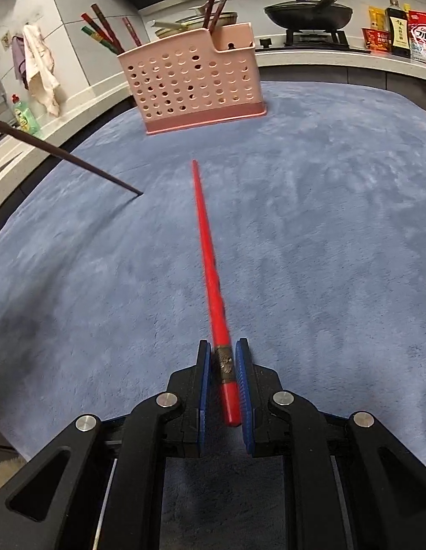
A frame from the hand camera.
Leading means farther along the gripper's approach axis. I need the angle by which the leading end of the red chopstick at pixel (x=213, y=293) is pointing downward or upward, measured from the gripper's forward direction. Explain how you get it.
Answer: Ends: upper (x=194, y=160); lower (x=235, y=426)
Axis, lower to upper (right, down, forward): (-0.12, -0.76, 0.64)
Fingers: (0.03, -0.22, 0.97)
Result: 37° up
